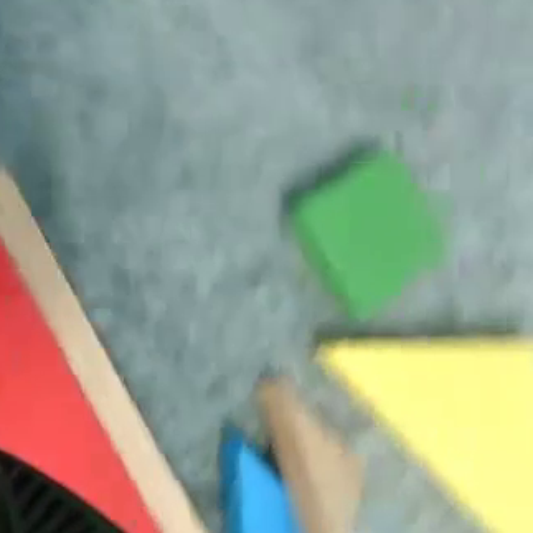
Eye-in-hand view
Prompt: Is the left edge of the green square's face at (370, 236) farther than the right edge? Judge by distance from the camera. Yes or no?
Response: No.

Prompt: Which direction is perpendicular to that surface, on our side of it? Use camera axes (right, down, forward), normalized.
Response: x=0.52, y=-0.15, z=-0.84

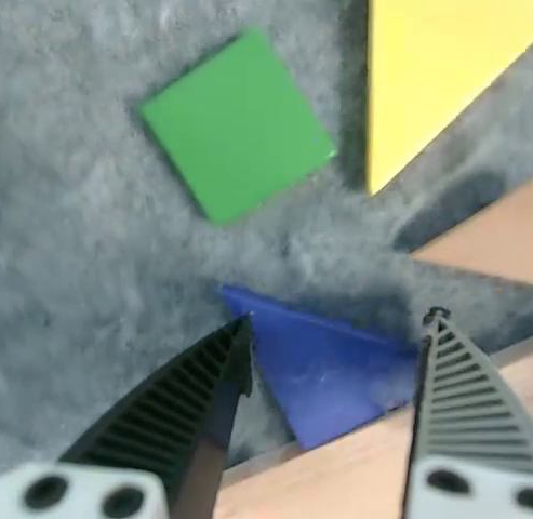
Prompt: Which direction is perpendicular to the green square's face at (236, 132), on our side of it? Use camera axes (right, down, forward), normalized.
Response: x=-0.08, y=0.15, z=-0.98

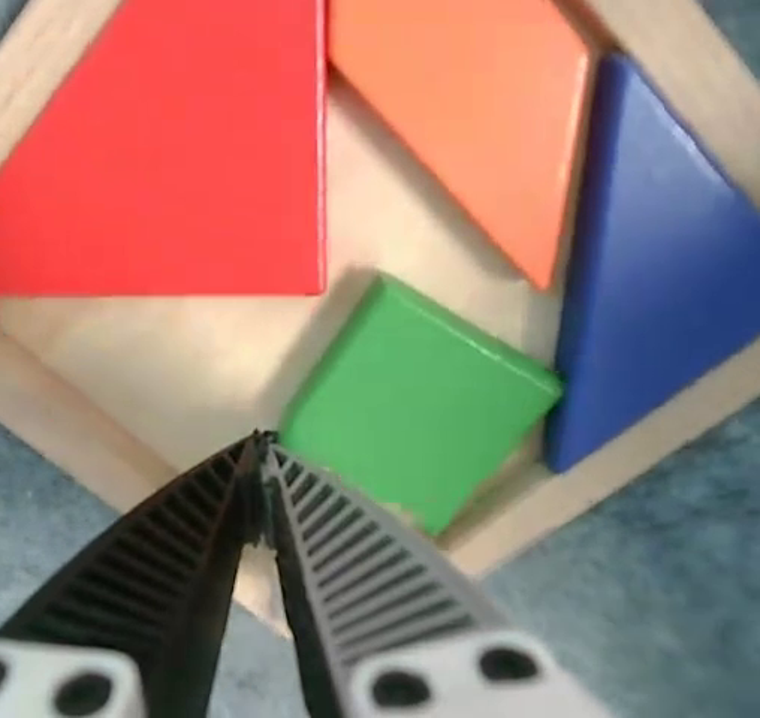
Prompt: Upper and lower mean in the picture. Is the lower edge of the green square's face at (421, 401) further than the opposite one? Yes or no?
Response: Yes.

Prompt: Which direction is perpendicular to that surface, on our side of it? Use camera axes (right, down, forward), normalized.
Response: x=0.04, y=0.43, z=-0.90

